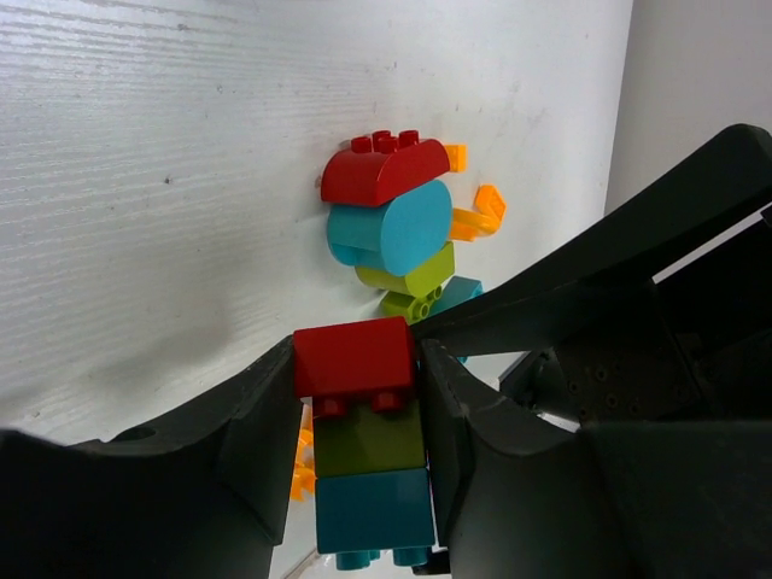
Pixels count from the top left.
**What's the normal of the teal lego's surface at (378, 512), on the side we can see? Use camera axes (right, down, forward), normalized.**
(-0.14, -0.29, -0.95)

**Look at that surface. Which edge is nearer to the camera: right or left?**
the right edge

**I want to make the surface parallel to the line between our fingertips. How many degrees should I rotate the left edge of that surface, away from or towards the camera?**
turn it 7 deg towards the camera

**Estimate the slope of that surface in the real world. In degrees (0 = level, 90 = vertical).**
68 deg

